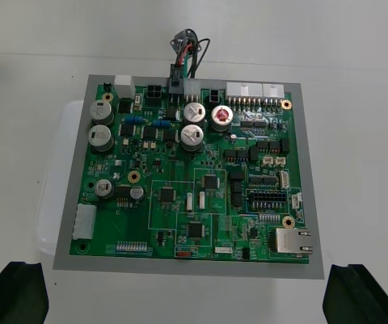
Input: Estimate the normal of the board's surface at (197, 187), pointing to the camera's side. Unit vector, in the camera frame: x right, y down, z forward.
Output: x=0.02, y=-0.26, z=-0.97
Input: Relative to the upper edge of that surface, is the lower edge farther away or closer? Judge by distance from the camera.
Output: Closer.
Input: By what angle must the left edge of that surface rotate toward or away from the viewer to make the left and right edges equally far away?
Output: Turn it 2 degrees away from the viewer.
